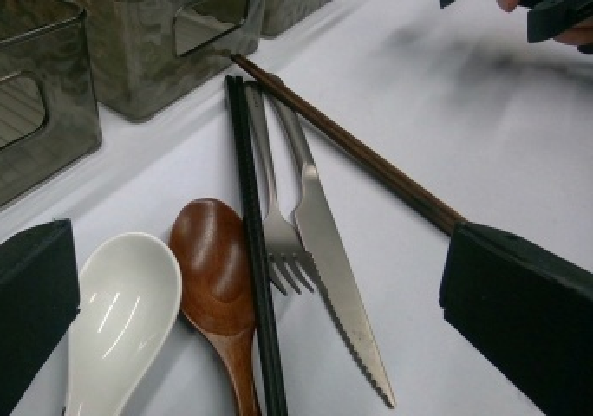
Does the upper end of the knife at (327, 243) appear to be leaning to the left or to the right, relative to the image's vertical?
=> Left
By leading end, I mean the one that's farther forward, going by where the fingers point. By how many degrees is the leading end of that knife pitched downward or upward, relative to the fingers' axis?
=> 34° up
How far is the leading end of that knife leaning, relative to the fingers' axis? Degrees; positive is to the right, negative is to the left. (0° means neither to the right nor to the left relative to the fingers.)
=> -6
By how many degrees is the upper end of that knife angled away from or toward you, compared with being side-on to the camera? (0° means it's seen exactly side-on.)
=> 36° away
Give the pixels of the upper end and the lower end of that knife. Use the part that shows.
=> (282, 95) and (376, 409)
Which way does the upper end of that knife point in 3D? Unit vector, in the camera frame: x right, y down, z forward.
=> x=-0.20, y=-0.78, z=0.59
